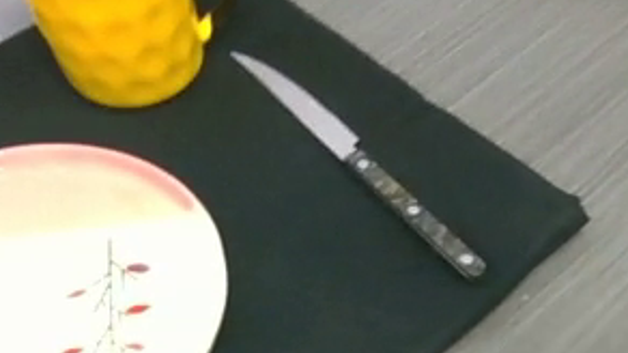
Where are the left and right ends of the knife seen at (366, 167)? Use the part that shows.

(239, 45) and (479, 276)

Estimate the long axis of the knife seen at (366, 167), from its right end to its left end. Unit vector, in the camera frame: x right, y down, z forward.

x=-0.53, y=-0.51, z=0.68

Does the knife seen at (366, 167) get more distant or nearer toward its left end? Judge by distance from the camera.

More distant.

